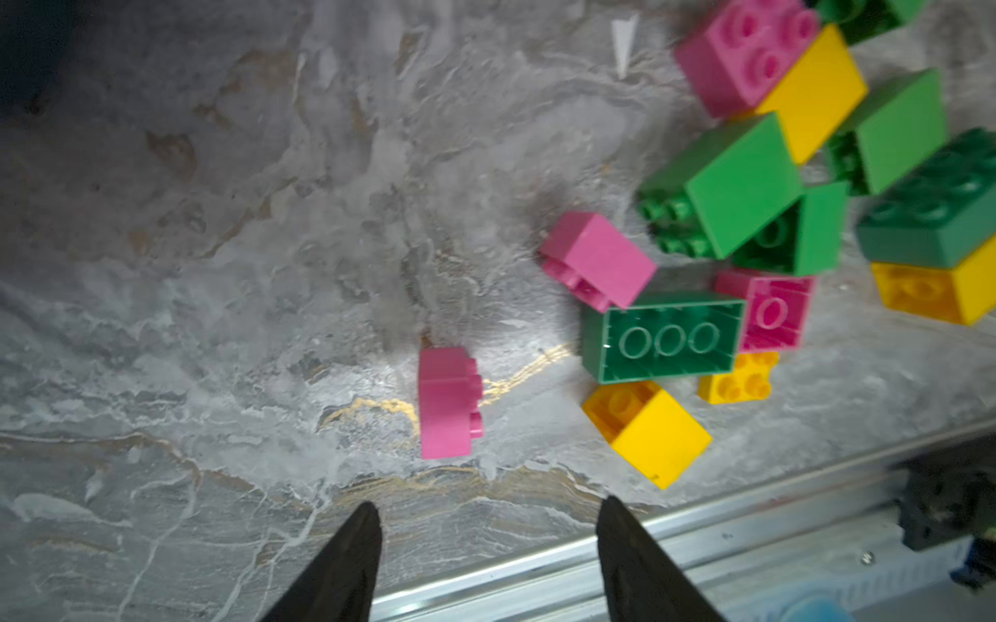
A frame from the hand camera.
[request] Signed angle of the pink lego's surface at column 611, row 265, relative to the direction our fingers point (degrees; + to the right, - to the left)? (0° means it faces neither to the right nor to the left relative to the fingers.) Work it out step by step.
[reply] Normal (right, down, forward): (0.16, 0.28, -0.94)
Fingers: (-0.04, -0.42, 0.90)
Result: 7
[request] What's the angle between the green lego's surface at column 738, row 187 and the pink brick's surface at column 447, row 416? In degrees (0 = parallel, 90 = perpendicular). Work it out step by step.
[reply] Normal (right, down, forward): (0.16, 0.25, -0.95)
Other normal: (0.18, 0.28, -0.94)
Result: 2 deg.
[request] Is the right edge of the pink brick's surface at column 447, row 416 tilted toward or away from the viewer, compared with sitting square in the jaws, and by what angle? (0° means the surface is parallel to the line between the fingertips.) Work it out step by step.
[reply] Normal (right, down, forward): (0.18, 0.28, -0.94)
Line between the fingertips: (1.00, 0.00, 0.04)
Result: Away from the viewer by 8 deg.
